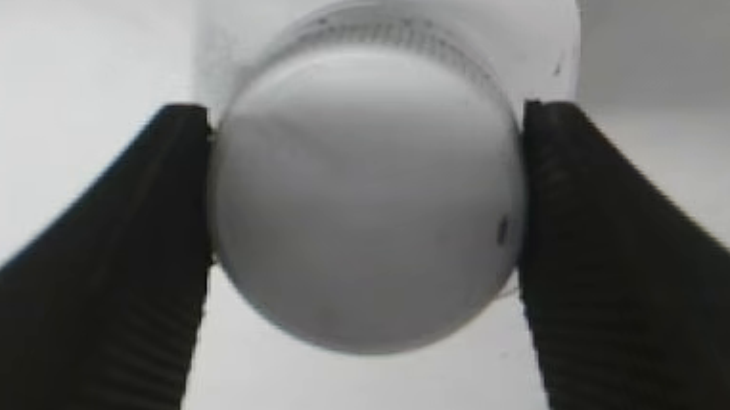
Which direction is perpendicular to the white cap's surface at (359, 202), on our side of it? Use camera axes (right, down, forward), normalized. [-0.03, 0.35, -0.94]
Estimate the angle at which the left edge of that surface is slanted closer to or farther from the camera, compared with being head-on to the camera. Farther from the camera by 2 degrees
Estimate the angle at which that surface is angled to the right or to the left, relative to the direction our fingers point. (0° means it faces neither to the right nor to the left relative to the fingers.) To the left by 2 degrees
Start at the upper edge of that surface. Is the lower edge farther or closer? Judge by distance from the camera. Farther
